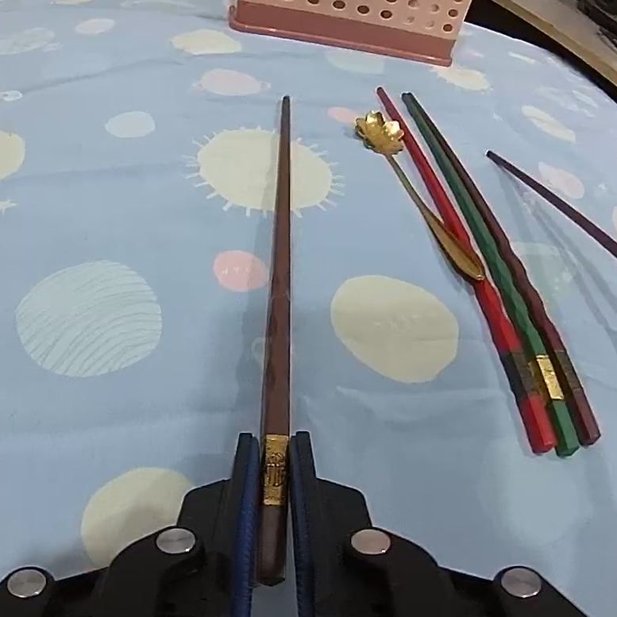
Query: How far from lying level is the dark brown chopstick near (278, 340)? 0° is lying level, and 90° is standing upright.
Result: 3°
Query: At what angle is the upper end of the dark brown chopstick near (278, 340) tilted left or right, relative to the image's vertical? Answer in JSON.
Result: {"direction": "right", "degrees": 2}
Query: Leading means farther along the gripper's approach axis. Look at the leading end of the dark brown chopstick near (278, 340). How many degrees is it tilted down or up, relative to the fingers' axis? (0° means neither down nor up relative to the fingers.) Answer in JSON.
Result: {"direction": "up", "degrees": 35}
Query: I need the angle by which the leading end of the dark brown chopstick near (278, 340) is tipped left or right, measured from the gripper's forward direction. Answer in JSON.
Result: {"direction": "right", "degrees": 3}
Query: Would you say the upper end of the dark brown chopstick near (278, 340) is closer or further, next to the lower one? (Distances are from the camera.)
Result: further
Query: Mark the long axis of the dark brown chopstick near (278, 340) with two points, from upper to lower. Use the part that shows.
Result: (286, 96) and (269, 584)
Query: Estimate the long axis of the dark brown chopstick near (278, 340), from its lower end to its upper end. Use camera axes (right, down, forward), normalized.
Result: [-0.01, -0.76, 0.65]
